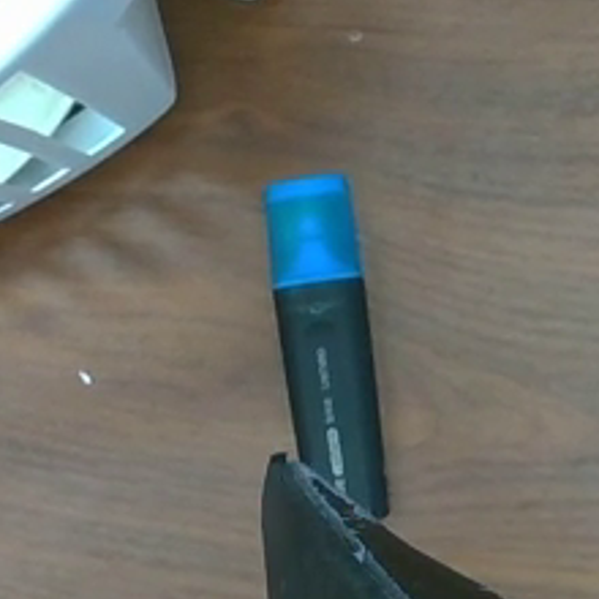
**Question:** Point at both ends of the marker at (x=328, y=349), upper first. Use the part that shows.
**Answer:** (x=302, y=179) and (x=354, y=521)

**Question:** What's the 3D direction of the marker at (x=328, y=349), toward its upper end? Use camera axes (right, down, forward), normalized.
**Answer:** [-0.15, -0.99, 0.06]

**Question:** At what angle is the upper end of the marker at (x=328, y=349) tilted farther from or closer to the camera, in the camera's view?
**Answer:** farther from the camera by 1 degree

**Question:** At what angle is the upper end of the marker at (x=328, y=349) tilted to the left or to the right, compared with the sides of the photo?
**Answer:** to the left by 9 degrees

